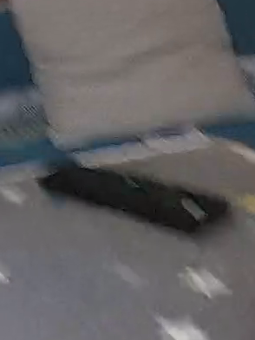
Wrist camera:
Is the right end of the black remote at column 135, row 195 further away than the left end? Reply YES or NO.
NO
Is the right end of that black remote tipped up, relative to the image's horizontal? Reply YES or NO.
NO
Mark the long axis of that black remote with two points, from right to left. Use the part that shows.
column 226, row 223 and column 41, row 171
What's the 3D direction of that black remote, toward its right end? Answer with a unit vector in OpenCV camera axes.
[0.74, 0.15, -0.66]
